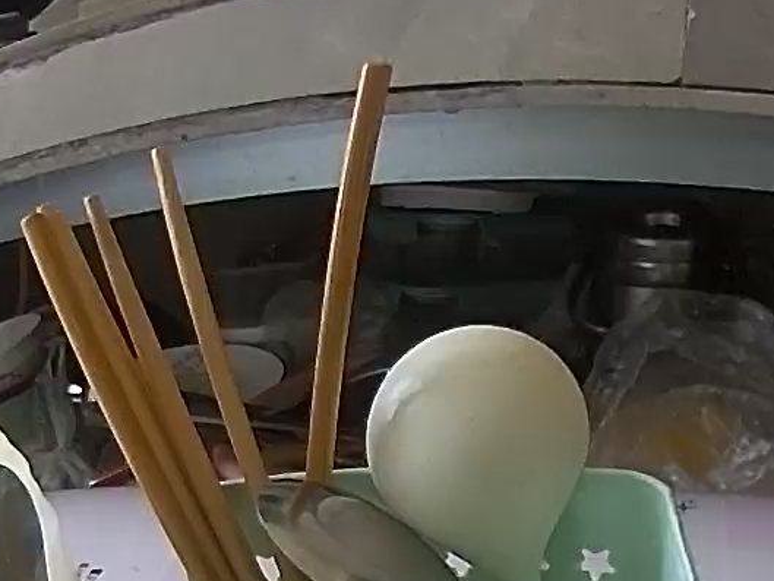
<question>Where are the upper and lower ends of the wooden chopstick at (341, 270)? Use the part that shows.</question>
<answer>(378, 61) and (318, 482)</answer>
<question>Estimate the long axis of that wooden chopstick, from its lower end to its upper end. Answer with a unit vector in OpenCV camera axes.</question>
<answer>(0.12, -0.98, -0.17)</answer>
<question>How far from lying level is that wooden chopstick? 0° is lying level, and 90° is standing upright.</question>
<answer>76 deg</answer>
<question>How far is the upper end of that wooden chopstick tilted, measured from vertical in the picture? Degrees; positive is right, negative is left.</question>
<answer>8</answer>
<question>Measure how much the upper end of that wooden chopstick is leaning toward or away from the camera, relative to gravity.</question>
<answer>away by 5 deg</answer>
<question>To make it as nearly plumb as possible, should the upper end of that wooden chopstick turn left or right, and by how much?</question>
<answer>turn it left by 13 deg</answer>
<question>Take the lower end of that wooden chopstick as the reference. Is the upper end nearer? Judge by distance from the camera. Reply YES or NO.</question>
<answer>YES</answer>
